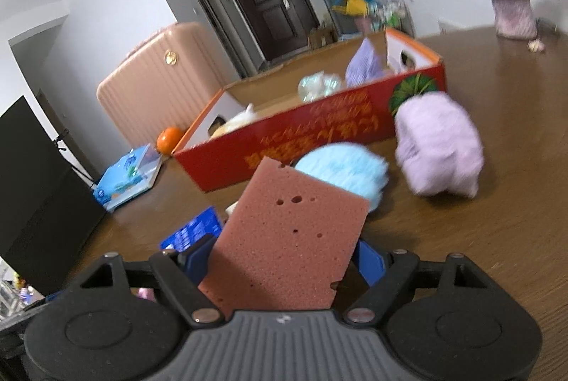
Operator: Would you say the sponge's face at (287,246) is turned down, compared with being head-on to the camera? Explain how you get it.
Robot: Normal (right, down, forward): [0.03, -0.36, -0.93]
Result: no
